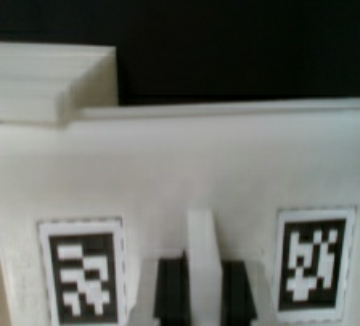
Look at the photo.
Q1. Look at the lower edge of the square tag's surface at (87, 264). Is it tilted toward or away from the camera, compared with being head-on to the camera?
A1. Away from the camera

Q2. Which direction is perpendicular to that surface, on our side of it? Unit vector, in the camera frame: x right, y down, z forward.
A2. [0.03, 0.39, -0.92]

